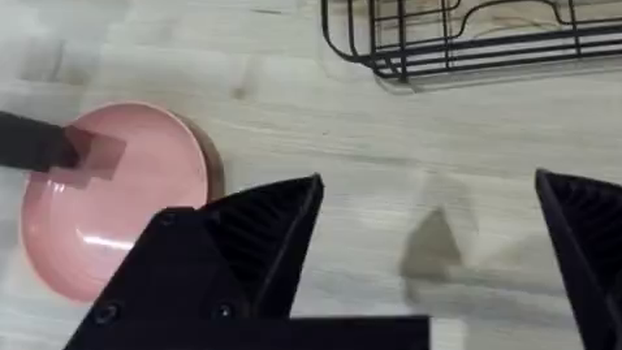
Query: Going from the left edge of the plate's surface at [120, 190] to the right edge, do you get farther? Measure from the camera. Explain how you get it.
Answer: Normal (right, down, forward): (-0.32, -0.13, -0.94)
Result: No
